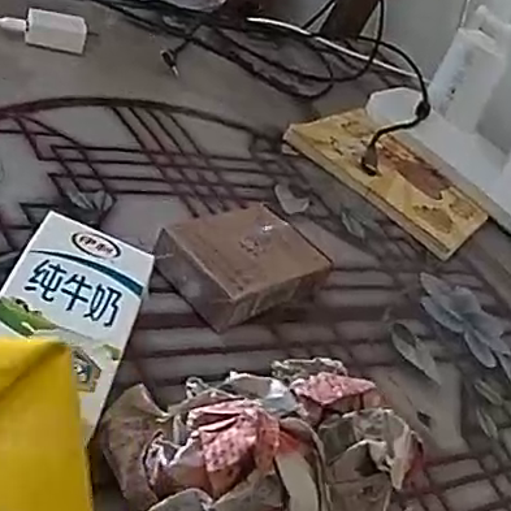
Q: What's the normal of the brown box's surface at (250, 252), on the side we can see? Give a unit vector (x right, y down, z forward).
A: [0.40, -0.76, -0.51]
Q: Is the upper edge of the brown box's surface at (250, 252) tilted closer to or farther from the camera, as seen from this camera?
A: Farther from the camera.
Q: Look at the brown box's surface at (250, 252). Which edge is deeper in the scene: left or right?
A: The right edge.
